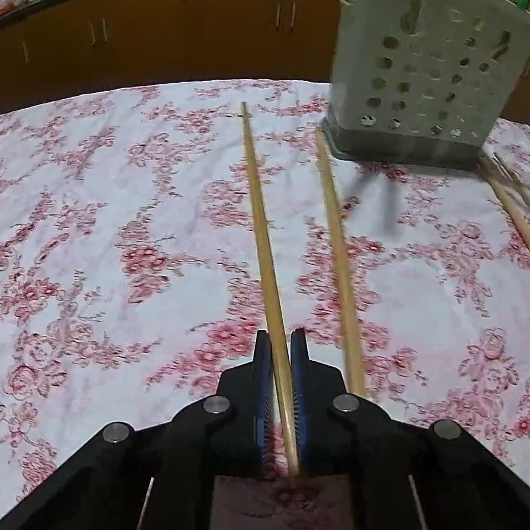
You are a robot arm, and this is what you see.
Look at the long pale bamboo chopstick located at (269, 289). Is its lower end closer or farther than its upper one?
Closer
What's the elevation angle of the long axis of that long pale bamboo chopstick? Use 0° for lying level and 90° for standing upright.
1°
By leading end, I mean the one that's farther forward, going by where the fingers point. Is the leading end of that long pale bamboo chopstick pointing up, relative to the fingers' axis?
Yep
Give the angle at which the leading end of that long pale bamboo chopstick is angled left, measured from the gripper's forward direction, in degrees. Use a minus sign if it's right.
10
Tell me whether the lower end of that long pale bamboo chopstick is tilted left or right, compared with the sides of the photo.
Right
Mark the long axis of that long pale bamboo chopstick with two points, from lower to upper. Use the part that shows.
(298, 475) and (243, 102)
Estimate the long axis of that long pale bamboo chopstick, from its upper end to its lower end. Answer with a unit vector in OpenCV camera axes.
[0.11, 0.78, -0.61]
